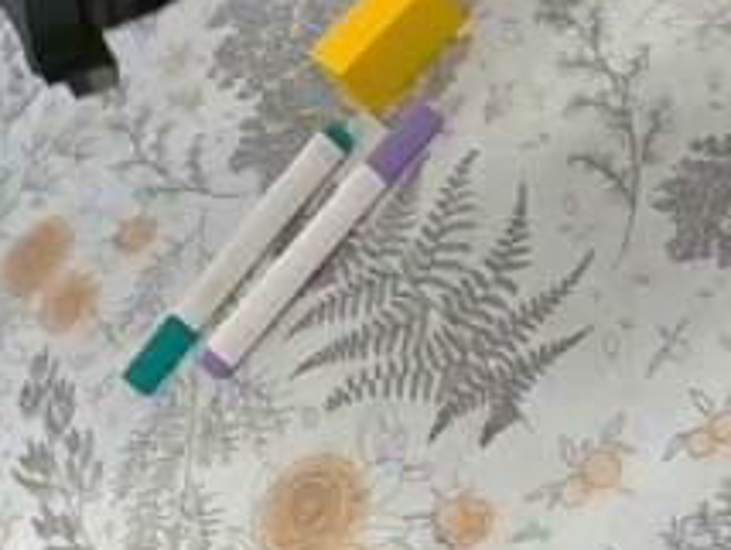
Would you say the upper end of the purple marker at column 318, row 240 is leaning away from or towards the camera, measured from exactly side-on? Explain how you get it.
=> Ends: upper column 433, row 109; lower column 204, row 369
Axis, lower to upper (right, down, forward): (0.65, -0.74, 0.15)
Result: away
